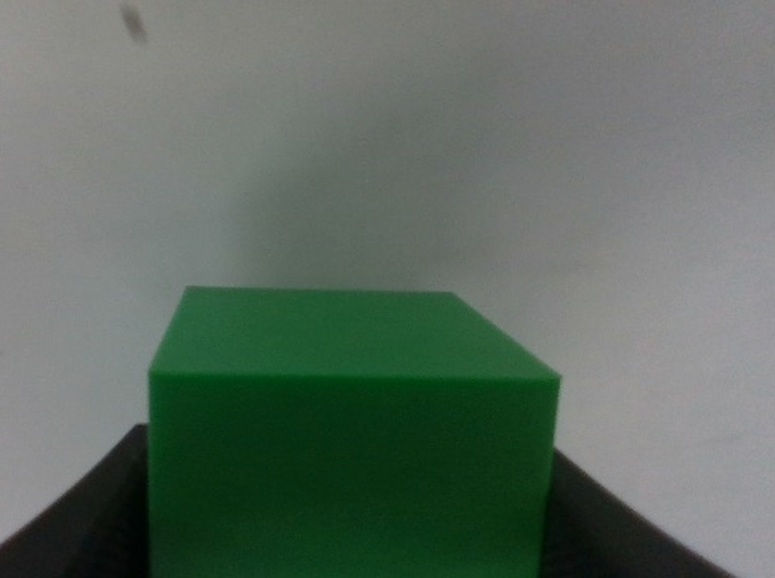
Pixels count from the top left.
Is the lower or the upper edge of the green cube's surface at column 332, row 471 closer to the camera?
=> the upper edge
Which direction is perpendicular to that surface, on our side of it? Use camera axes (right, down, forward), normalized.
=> [0.20, 0.16, -0.97]
